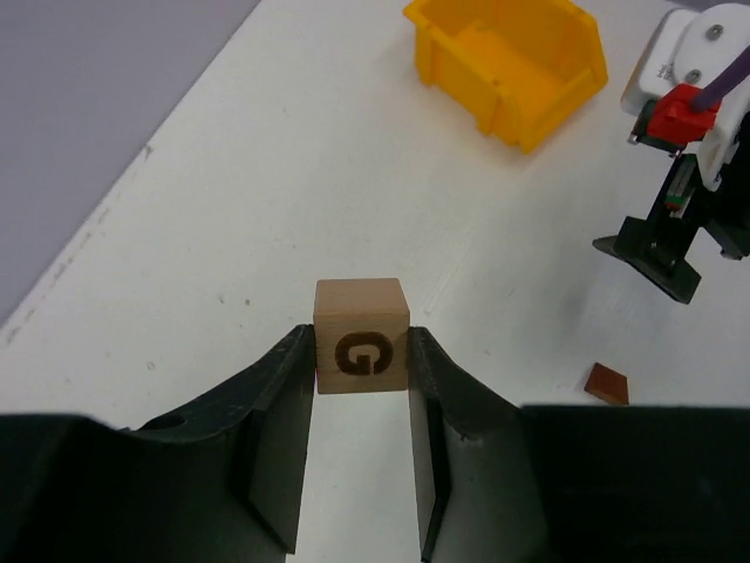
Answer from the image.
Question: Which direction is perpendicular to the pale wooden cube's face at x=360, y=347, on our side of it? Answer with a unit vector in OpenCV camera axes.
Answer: x=0.13, y=0.30, z=-0.94

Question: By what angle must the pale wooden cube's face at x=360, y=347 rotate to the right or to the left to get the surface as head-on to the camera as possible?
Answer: turn it 6° to the left

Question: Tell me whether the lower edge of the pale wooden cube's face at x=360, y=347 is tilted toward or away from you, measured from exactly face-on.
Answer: away from me

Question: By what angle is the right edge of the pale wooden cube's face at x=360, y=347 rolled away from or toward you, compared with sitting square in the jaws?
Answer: 8° away from me

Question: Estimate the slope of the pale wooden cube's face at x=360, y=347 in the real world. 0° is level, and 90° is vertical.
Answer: 36°

